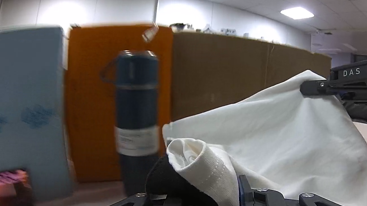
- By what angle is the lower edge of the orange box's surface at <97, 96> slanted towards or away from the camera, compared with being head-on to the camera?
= Away by 3 degrees.
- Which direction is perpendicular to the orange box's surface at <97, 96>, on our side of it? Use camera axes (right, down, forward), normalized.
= x=0.15, y=0.08, z=-0.99
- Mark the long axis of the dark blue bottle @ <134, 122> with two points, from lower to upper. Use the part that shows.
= <138, 195> and <139, 50>
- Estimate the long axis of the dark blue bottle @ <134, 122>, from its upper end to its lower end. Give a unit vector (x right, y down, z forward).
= x=-0.06, y=0.99, z=0.09
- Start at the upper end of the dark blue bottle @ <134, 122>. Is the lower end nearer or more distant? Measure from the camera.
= More distant.
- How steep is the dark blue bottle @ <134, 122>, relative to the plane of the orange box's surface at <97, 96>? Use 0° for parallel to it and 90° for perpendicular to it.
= 1 degree.
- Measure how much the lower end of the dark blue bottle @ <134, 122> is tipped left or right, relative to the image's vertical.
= 0 degrees.
